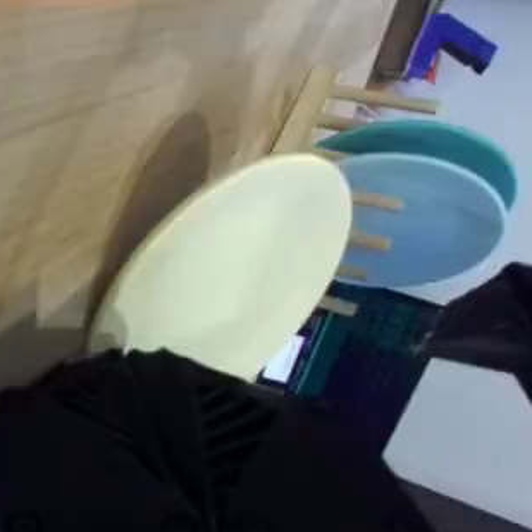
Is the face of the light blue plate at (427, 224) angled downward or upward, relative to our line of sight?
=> Down
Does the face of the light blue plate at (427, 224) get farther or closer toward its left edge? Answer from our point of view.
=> Farther
